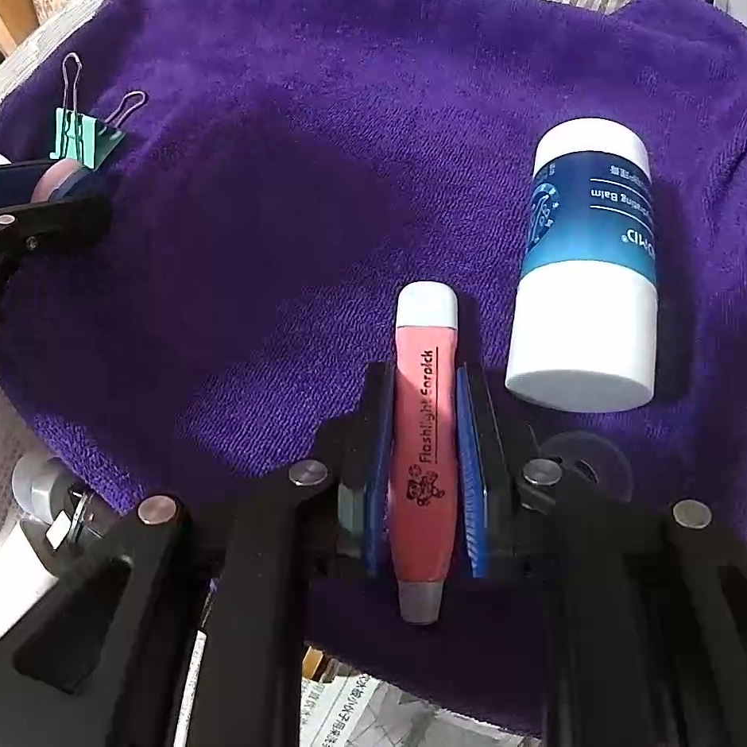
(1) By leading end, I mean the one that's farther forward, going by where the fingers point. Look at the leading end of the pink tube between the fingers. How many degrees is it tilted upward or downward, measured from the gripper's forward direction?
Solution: up by 45°
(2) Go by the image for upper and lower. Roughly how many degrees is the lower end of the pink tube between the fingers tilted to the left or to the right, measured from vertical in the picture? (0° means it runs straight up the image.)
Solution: left by 1°
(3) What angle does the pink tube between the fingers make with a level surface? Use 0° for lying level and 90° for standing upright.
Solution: 1°
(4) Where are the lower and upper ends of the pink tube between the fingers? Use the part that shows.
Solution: 421,624 and 426,281
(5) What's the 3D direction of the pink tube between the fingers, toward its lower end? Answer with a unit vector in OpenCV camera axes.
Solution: [-0.06, 0.96, -0.28]
